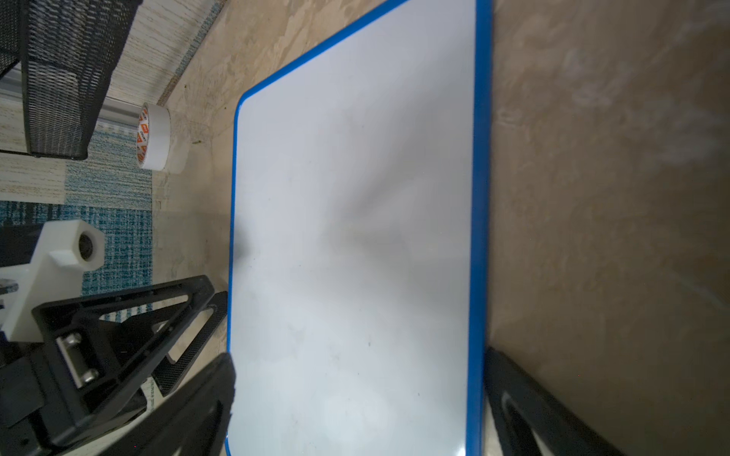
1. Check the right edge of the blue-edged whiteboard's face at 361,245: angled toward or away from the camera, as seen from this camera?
toward
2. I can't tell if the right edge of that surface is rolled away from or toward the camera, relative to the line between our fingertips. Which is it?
toward
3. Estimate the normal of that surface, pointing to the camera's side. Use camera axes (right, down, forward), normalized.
(-0.61, -0.02, -0.79)
